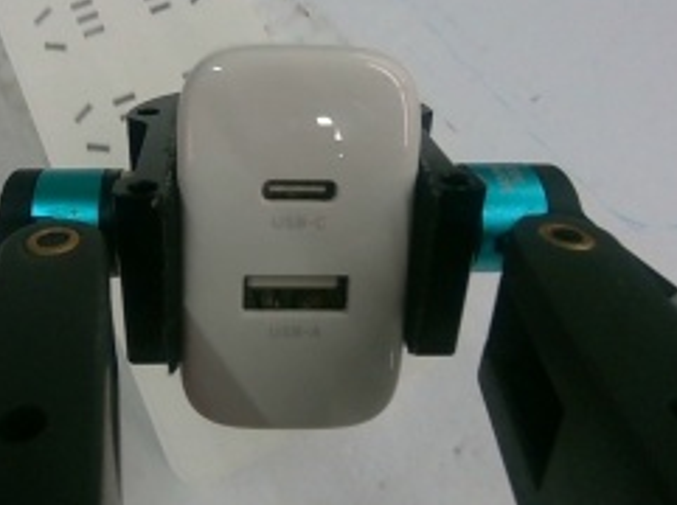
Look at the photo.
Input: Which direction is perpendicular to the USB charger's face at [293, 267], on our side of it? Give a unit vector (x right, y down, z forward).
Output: (0.16, 0.30, -0.94)
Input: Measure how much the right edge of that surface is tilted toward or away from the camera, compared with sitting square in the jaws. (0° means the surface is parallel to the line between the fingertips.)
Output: 1° toward.
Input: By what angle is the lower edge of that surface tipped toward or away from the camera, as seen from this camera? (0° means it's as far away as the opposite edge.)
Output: 19° away.
